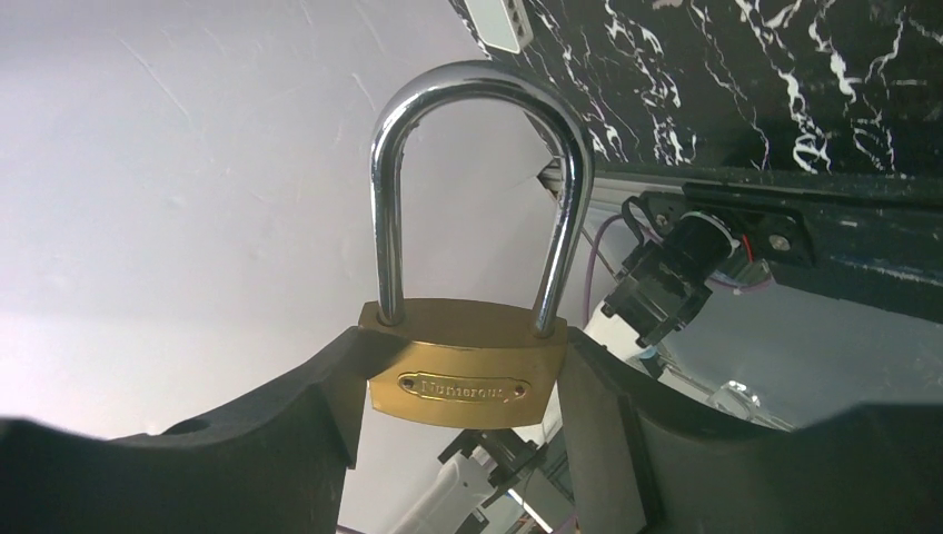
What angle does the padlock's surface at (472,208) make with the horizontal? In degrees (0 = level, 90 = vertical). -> 90°
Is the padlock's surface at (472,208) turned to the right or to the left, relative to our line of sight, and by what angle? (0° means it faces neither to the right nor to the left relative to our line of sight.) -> right by 24°
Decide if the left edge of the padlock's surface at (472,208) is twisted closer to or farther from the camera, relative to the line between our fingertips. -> closer
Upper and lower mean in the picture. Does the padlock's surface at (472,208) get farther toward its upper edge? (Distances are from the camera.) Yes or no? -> no
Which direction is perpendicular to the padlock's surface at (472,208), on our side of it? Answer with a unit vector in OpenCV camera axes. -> x=0.40, y=0.24, z=-0.88
